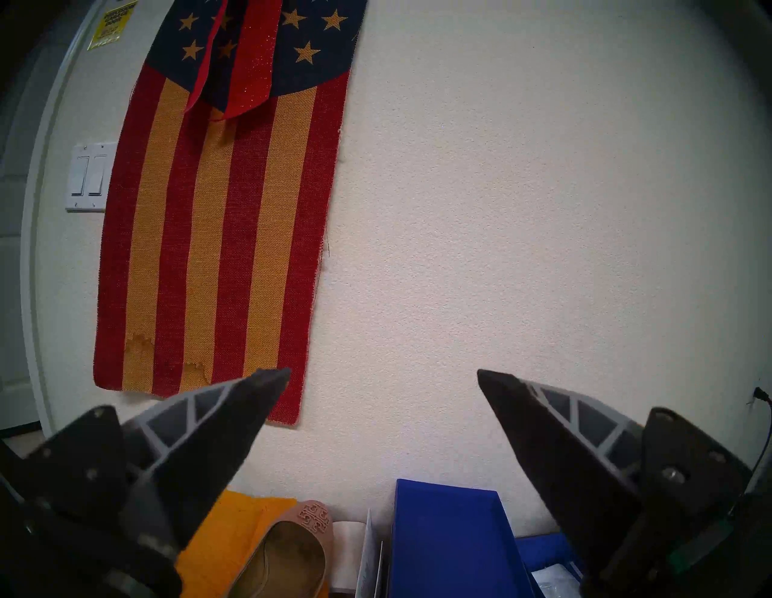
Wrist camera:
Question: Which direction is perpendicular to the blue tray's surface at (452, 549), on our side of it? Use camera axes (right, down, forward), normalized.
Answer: [0.15, -0.98, -0.15]

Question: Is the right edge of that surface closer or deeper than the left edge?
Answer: deeper

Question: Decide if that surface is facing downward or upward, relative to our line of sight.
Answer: up

